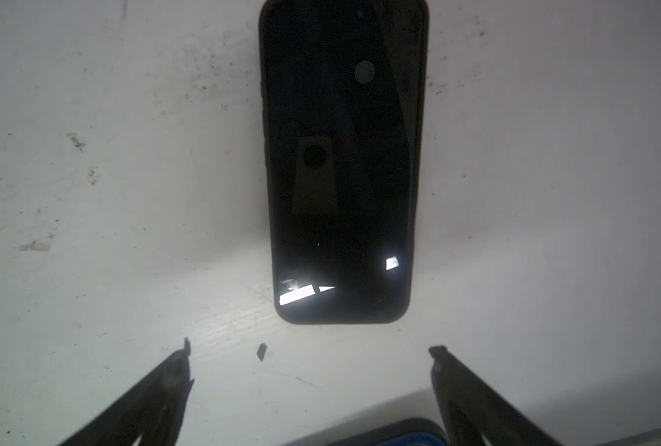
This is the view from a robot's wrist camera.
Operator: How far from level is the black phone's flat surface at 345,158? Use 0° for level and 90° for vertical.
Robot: 1 degree
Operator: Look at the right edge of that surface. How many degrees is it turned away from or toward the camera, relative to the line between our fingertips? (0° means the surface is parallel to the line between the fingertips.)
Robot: 0 degrees
